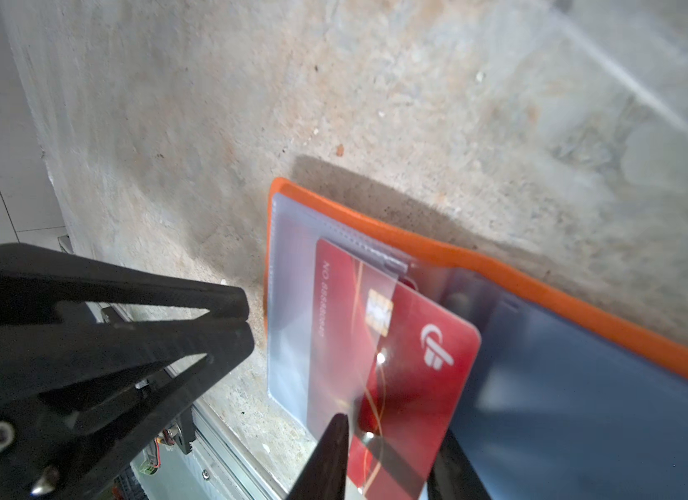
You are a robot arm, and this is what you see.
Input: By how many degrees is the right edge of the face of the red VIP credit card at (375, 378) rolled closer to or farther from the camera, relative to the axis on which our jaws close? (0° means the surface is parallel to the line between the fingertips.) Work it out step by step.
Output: Normal (right, down, forward): x=-0.75, y=0.10, z=-0.66
Line between the fingertips: x=0.99, y=-0.01, z=-0.13
Result: closer by 41 deg
